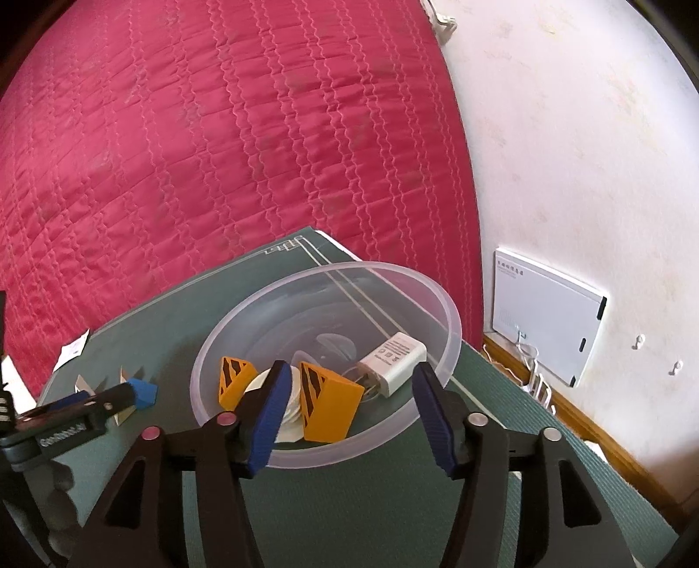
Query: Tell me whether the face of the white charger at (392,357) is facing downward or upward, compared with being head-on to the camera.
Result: up
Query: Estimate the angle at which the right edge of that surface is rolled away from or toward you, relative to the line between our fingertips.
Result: 10° toward
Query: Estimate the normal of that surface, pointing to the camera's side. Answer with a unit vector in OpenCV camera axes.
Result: [-0.17, -0.86, -0.48]
